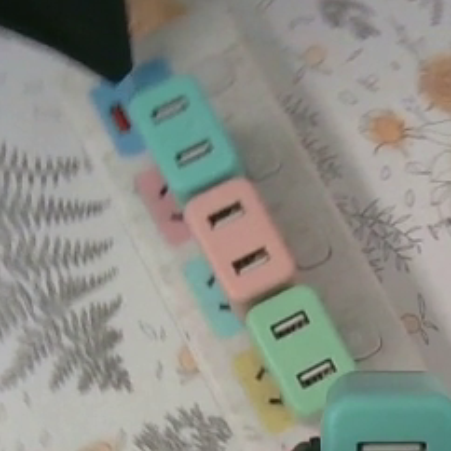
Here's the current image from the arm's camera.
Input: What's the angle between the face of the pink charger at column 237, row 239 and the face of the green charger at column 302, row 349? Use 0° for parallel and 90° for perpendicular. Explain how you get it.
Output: Normal (right, down, forward): (-0.13, -0.35, -0.93)
Other normal: (-0.09, -0.34, -0.94)
Result: 3 deg
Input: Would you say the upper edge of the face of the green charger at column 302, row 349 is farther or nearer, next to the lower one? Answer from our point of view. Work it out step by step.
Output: Normal (right, down, forward): (-0.09, -0.34, -0.94)
Result: farther
